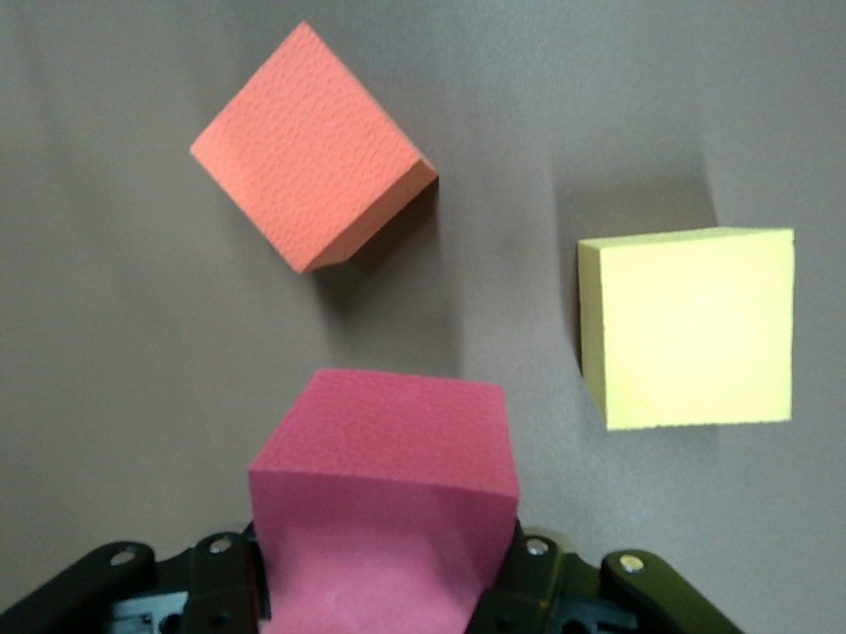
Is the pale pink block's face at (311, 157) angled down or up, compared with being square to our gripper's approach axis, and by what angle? down by 6°
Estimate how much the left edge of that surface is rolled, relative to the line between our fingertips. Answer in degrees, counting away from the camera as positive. 8
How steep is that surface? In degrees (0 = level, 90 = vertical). 1°
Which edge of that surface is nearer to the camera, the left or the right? right
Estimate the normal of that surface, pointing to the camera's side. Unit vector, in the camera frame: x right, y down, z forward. x=-0.14, y=0.17, z=-0.97
